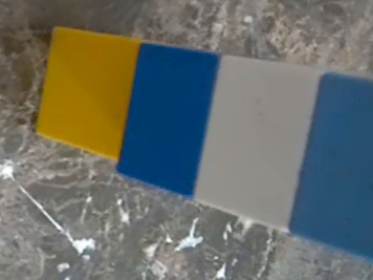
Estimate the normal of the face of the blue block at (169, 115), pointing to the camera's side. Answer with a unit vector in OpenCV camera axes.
[-0.50, -0.07, -0.87]
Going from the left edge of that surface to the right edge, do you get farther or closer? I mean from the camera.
closer
